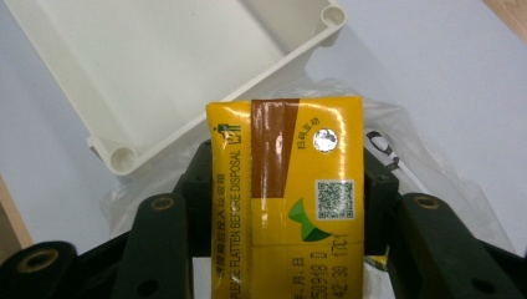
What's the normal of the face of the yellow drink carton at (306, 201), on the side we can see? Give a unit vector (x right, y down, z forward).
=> (0.00, -0.02, -1.00)
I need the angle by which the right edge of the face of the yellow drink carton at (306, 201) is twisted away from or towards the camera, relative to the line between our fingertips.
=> towards by 1 deg
